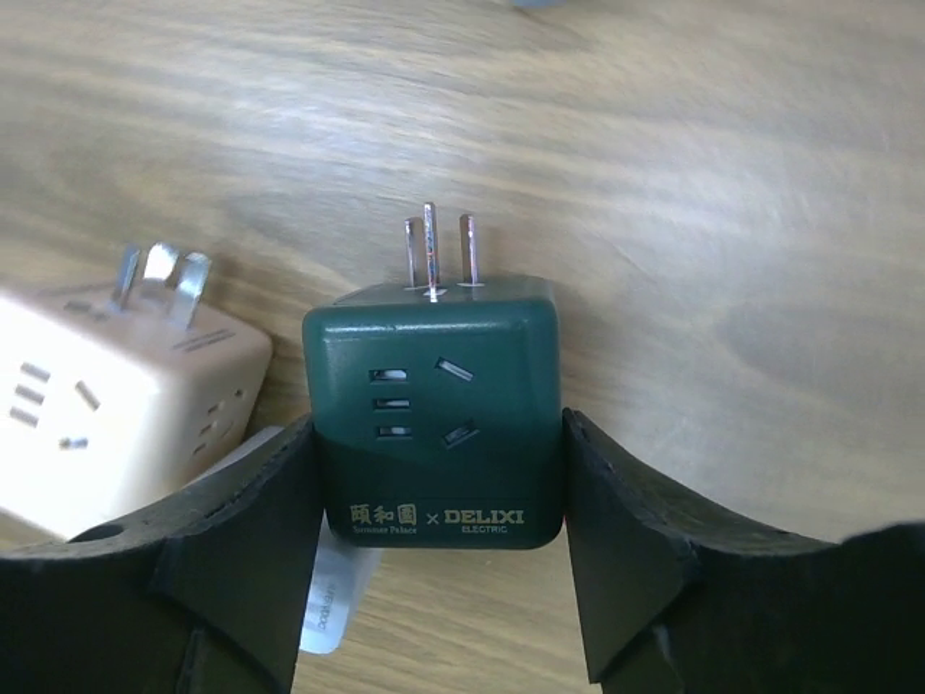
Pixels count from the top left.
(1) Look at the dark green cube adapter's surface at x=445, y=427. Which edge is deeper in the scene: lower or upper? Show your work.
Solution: Normal (right, down, forward): [-0.10, 0.17, -0.98]
Result: Lower.
